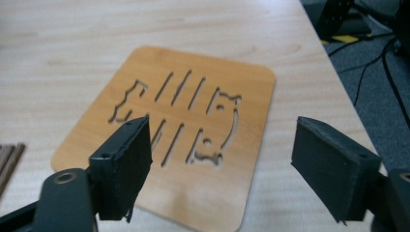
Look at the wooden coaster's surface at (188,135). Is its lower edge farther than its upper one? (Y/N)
N
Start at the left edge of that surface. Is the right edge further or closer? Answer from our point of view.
closer
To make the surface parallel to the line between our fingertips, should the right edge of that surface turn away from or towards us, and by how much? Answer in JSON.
{"turn": "away", "degrees": 5}
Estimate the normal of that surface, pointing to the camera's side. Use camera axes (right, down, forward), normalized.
[-0.08, -0.54, -0.84]
